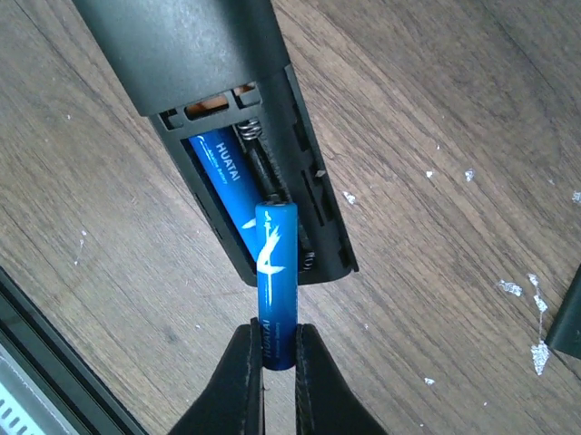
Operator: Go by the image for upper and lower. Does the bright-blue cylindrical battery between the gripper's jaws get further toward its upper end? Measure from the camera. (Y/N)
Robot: N
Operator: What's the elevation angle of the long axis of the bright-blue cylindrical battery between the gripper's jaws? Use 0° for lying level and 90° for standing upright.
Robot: 4 degrees.
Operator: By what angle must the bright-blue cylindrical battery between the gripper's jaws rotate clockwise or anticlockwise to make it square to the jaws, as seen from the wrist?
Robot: 0 degrees.
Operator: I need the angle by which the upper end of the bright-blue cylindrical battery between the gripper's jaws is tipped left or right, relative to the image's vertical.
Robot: 0 degrees.
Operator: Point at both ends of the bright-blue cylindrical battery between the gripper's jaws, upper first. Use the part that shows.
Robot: [276, 203] and [277, 370]
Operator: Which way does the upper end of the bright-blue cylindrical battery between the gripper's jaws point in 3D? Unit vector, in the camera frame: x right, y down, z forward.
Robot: (0.00, -0.97, -0.23)
